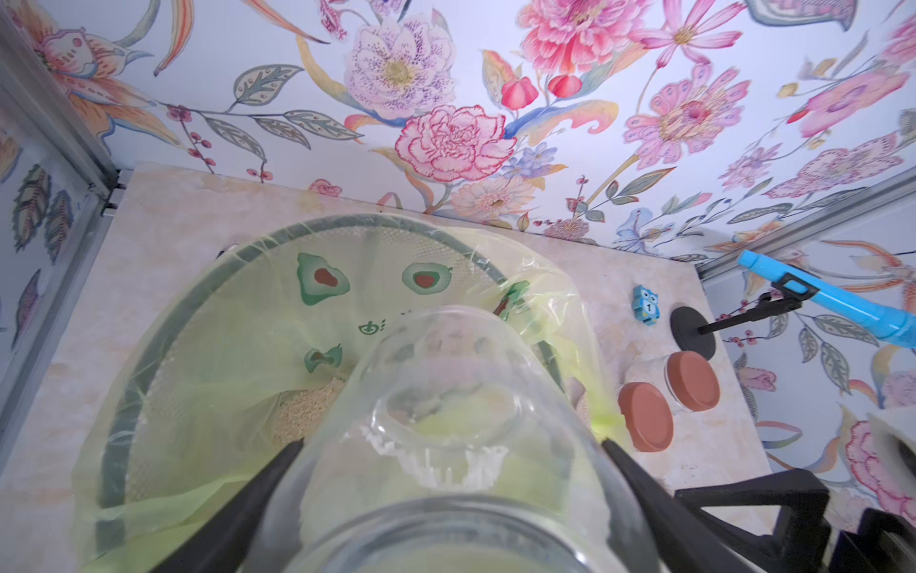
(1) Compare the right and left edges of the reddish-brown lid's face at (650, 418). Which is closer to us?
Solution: the left edge
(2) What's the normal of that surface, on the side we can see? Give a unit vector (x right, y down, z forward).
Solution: (0.44, -0.31, -0.85)
